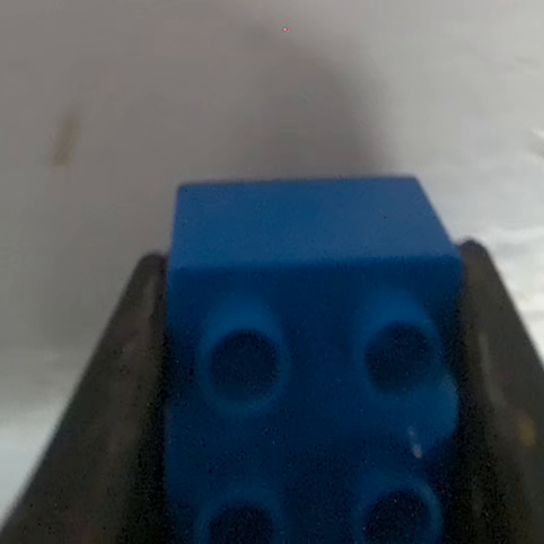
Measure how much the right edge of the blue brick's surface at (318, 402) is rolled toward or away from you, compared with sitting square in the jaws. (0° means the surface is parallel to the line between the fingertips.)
3 deg away from me.
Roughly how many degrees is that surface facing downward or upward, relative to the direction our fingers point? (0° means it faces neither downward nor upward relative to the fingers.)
38 deg upward.
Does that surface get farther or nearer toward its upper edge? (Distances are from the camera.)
Nearer.
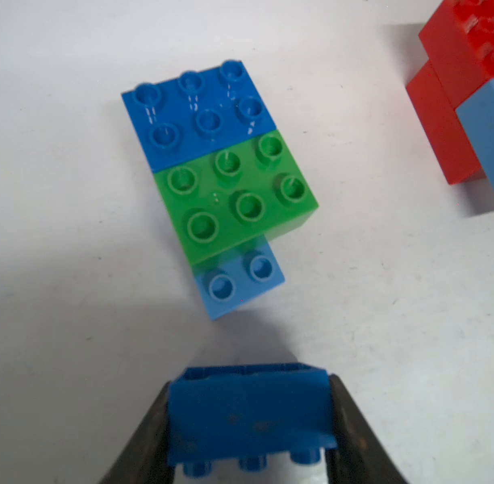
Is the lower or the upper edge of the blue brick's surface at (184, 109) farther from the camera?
The upper edge.
